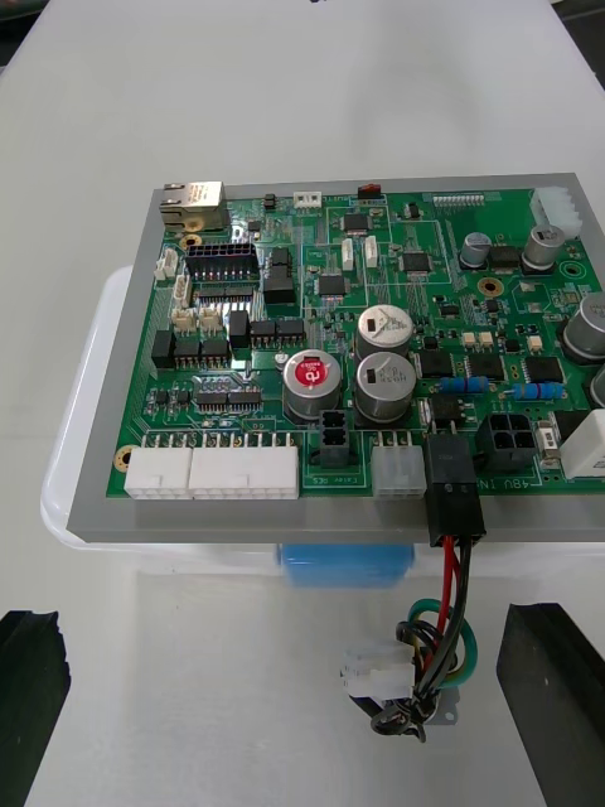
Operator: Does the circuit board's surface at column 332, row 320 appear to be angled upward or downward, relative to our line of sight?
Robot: up
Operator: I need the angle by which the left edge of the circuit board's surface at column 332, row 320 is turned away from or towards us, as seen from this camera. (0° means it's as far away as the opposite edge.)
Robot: 1° away
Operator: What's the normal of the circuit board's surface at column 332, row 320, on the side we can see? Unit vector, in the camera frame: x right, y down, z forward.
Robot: (-0.06, -0.51, -0.86)
